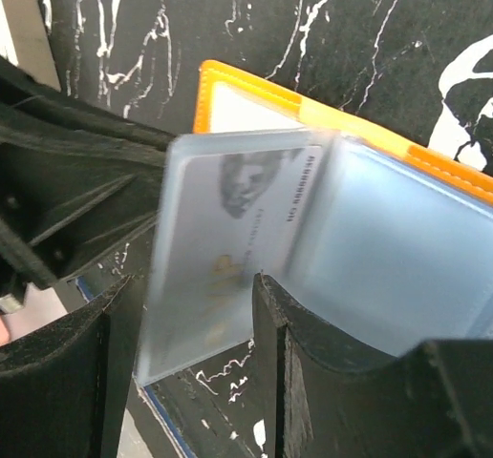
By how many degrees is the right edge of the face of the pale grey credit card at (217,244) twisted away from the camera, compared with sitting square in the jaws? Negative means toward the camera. 33
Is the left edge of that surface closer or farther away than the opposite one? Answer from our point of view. closer
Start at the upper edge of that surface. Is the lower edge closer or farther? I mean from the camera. farther
